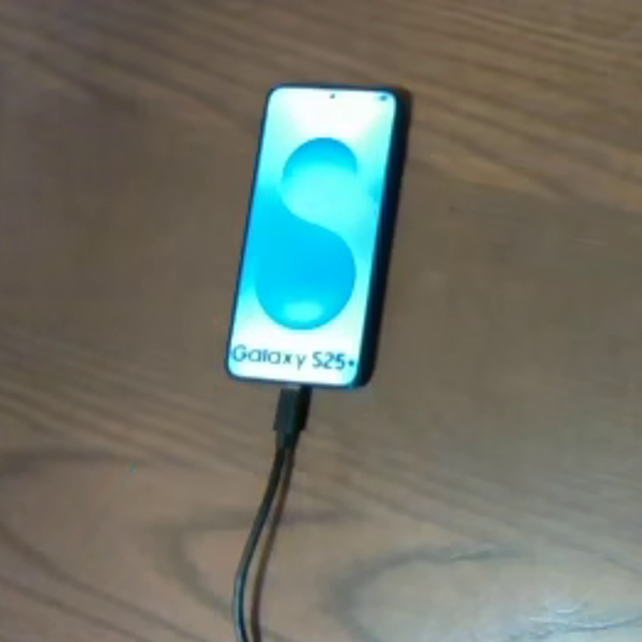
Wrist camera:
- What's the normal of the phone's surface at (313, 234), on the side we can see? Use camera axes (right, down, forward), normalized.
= [-0.55, -0.21, -0.81]
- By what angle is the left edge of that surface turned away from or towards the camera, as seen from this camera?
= away by 35 degrees
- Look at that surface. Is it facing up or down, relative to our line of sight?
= up
